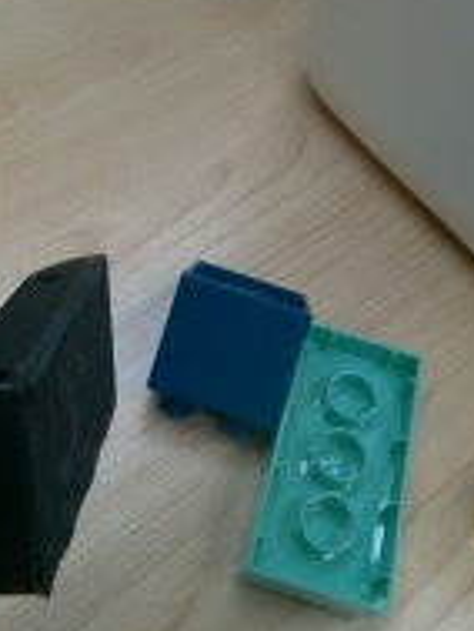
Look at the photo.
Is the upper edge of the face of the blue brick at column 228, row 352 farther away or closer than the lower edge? closer
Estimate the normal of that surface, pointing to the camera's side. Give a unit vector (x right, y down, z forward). (-0.04, 0.19, -0.98)
